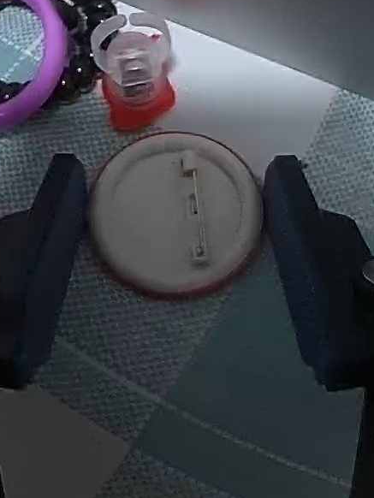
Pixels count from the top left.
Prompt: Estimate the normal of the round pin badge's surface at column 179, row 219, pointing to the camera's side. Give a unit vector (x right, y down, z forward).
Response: [0.00, -0.21, -0.98]

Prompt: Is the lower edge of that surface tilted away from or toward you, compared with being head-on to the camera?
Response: Toward

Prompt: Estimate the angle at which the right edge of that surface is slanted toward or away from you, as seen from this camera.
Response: 1 deg toward

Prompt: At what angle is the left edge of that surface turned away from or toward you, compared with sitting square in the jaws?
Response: 1 deg away

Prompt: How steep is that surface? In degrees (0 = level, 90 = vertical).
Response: 2 deg

